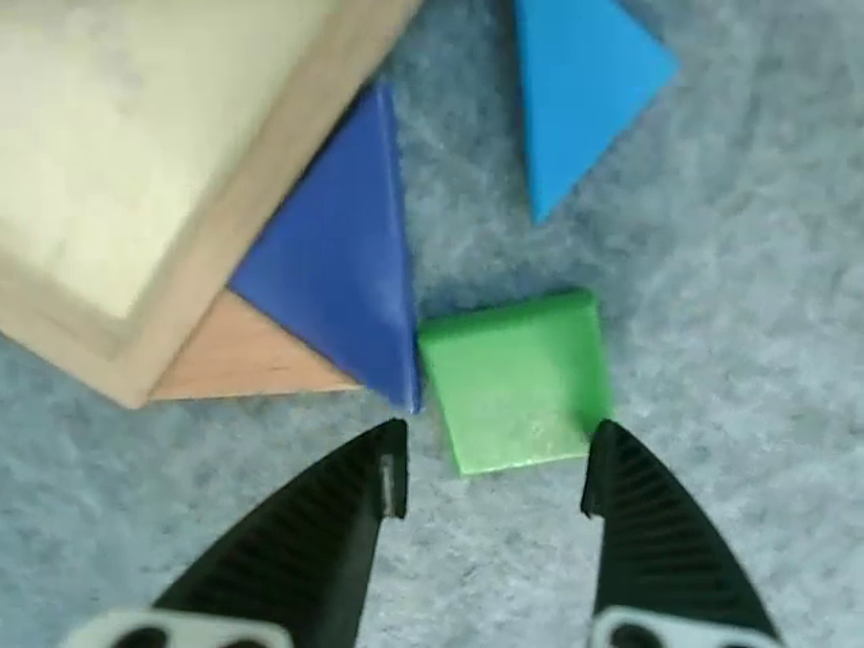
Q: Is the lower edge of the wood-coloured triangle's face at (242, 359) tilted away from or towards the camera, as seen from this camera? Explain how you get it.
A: Normal (right, down, forward): x=-0.10, y=0.42, z=-0.90
Result: away
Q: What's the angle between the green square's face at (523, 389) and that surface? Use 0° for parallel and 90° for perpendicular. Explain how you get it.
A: Normal (right, down, forward): x=-0.07, y=0.47, z=-0.88
Other normal: x=-0.10, y=0.42, z=-0.90
Result: 3°
